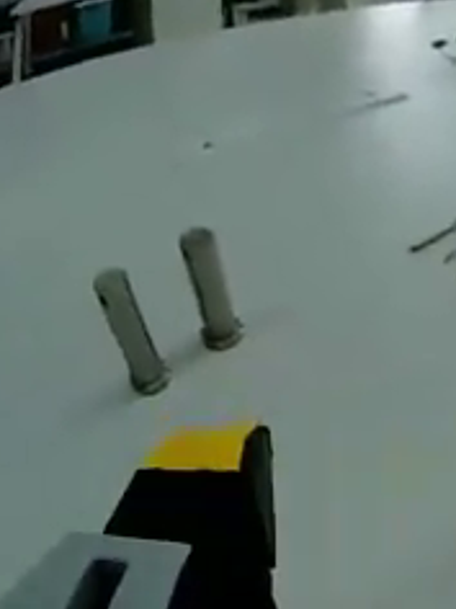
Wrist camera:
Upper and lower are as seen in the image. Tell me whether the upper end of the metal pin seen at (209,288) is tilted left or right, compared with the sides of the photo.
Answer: Left
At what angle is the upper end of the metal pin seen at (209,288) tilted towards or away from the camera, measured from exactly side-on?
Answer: 34° towards
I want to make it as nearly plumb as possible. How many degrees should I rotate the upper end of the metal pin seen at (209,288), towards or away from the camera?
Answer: Turn it 2° towards the camera
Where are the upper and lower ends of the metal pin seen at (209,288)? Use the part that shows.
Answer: (194,227) and (227,348)
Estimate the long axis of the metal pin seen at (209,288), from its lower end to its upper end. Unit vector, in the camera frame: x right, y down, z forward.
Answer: (-0.21, -0.79, -0.58)
